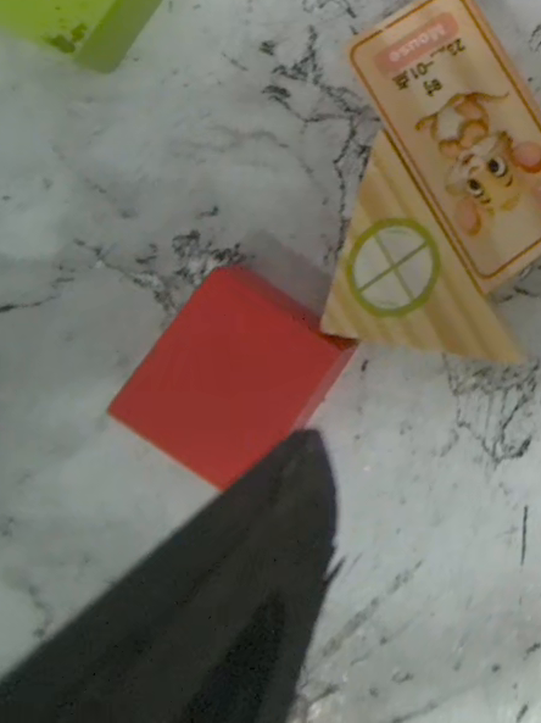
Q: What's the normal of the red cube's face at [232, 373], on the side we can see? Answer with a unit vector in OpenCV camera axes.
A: [-0.27, 0.10, -0.96]
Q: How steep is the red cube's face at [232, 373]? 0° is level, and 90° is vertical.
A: 2°.
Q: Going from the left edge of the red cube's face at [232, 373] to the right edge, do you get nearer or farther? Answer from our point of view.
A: Nearer.
